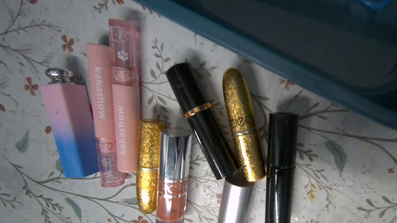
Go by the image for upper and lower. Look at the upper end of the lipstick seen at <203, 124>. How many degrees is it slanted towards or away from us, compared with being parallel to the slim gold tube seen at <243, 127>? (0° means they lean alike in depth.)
5° away from us.
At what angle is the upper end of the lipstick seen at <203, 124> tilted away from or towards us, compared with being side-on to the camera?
6° away from us.
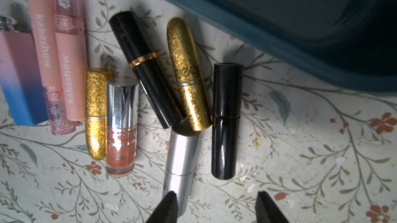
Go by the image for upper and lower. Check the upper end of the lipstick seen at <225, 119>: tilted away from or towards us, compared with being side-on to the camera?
Towards us.
